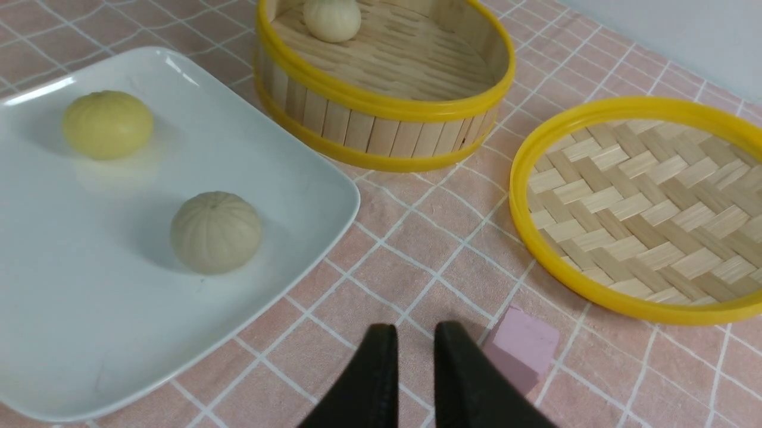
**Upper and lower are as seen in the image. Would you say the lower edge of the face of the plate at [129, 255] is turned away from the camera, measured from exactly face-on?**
no

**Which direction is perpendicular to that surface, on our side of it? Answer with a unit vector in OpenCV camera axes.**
x=0.19, y=-0.65, z=-0.74

